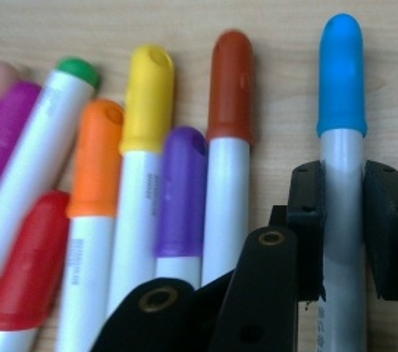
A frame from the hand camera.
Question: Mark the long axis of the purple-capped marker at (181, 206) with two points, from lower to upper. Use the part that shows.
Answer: (177, 289) and (185, 127)

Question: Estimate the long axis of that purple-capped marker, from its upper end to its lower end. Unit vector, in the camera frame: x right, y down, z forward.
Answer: (-0.03, 0.97, -0.24)

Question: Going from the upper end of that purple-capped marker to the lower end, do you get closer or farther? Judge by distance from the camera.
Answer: Closer

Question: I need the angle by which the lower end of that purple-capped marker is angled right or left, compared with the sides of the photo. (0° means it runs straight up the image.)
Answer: 3° left

